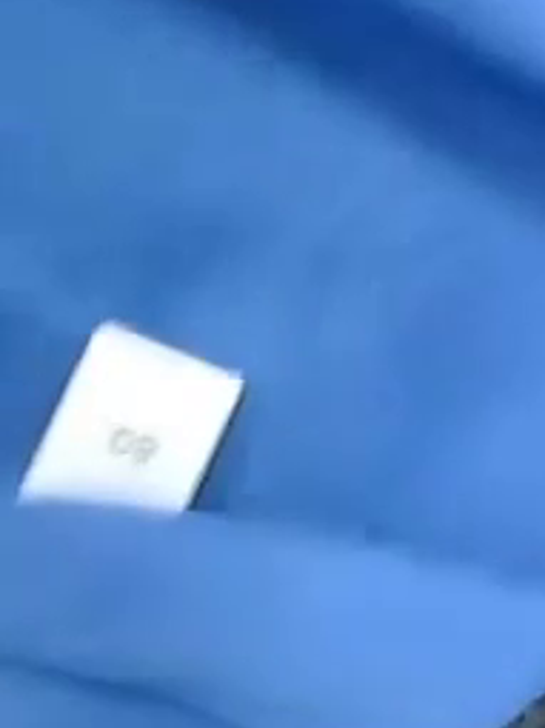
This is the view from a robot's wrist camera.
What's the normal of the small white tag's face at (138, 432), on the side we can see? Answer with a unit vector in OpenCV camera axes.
[-0.24, 0.05, -0.97]
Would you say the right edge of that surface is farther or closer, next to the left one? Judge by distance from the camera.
Closer.
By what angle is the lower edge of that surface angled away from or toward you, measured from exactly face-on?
6° away from me.
